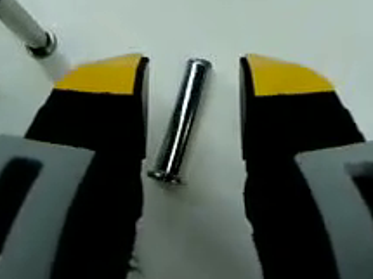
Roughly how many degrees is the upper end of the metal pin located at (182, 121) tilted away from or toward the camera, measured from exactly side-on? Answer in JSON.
{"direction": "away", "degrees": 12}

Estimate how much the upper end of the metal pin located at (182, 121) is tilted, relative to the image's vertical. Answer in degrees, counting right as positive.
17

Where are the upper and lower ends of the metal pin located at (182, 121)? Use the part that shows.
(200, 58) and (162, 182)

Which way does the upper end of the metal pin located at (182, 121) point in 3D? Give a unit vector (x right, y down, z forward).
(0.26, -0.95, 0.15)

